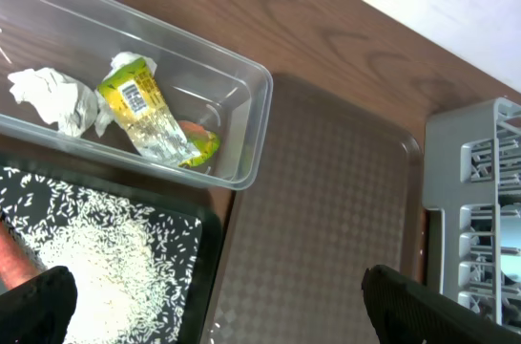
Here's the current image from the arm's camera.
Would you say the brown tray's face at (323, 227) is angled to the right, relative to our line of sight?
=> Yes
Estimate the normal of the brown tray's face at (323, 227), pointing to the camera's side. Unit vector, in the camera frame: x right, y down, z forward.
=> [0.46, -0.16, -0.87]
